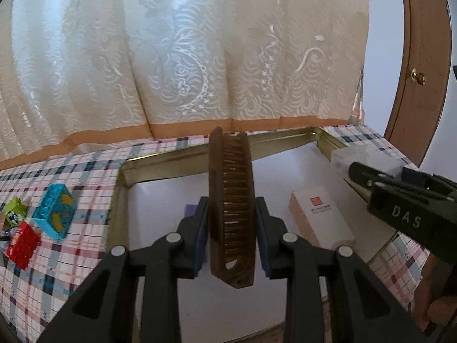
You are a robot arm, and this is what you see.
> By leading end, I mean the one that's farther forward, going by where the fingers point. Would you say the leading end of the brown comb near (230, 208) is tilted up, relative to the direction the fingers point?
Yes
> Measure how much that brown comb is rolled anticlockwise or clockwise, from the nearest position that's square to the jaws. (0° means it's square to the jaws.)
Anticlockwise by 3 degrees
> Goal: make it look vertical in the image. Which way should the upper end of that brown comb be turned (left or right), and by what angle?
Turn it right by 2 degrees
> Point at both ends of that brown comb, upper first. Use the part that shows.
(227, 127) and (234, 288)
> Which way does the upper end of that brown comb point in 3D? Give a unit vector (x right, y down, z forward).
[-0.04, -0.98, 0.21]
